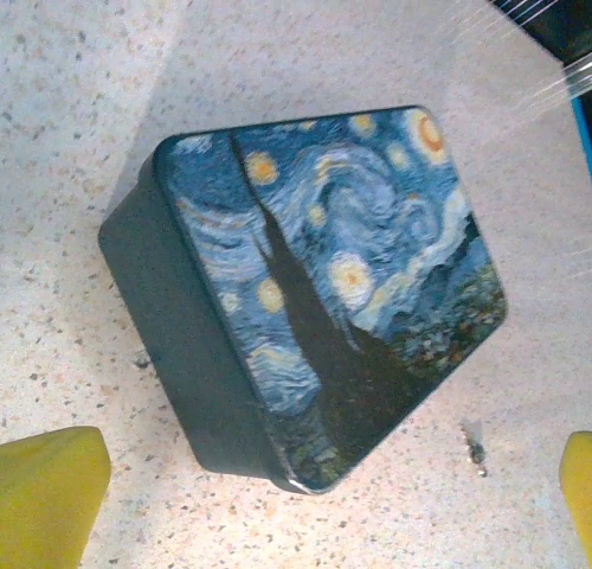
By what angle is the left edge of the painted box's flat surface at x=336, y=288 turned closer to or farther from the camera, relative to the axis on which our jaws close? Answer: Closer to the camera by 41 deg.
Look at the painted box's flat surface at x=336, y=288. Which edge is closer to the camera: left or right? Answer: The left edge.
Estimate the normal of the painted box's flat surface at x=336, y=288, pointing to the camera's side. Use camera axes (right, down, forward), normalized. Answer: x=0.59, y=-0.23, z=-0.77
